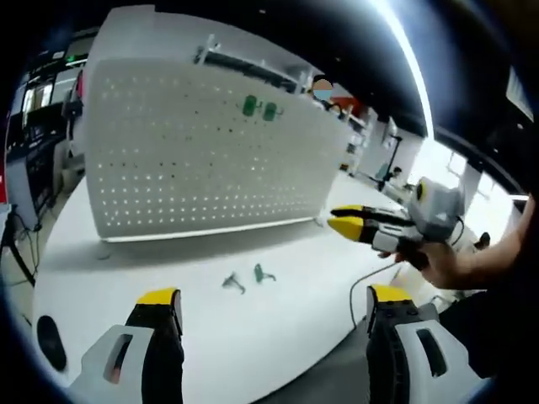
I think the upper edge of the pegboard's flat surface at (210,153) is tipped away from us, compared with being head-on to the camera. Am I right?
no
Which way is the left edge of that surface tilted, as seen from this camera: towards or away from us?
towards us
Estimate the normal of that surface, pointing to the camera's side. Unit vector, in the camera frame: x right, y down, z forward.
(0.53, 0.50, -0.68)
